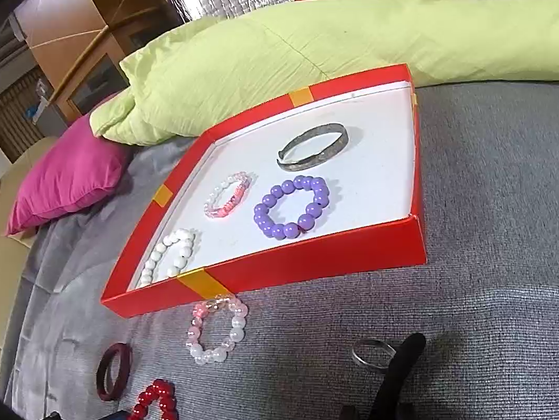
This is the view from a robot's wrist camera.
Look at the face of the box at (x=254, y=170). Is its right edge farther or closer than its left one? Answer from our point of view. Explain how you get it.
Normal (right, down, forward): x=-0.48, y=-0.71, z=-0.51
Result: closer
